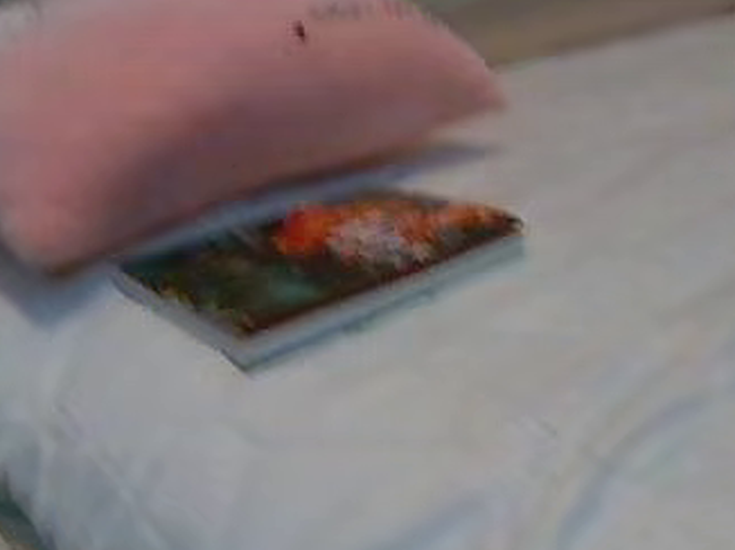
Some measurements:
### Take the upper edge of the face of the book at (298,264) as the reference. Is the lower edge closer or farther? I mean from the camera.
closer

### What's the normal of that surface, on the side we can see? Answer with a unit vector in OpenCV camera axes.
[-0.05, -0.92, -0.39]

